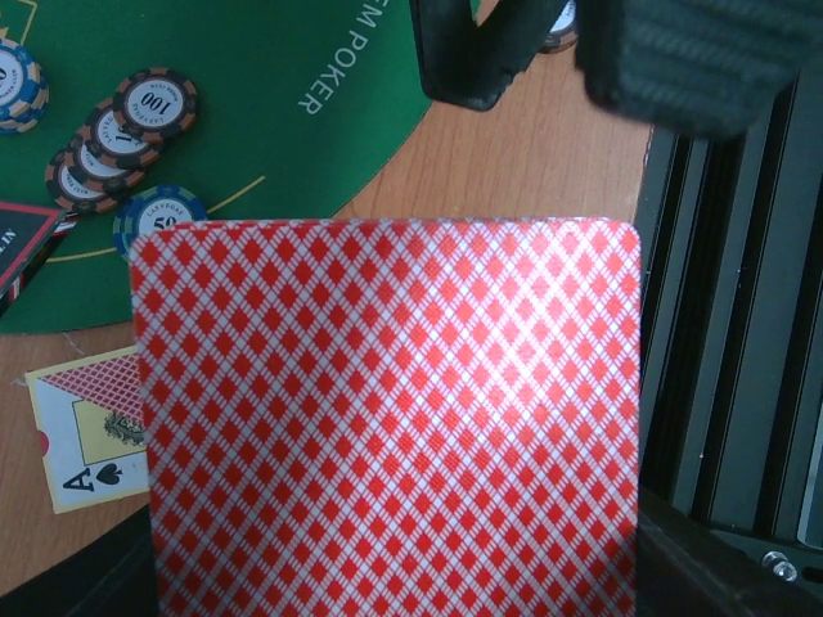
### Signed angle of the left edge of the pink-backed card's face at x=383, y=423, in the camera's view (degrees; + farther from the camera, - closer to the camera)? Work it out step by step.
Normal (right, down, forward): (0.09, 0.05, -0.99)
Result: -2

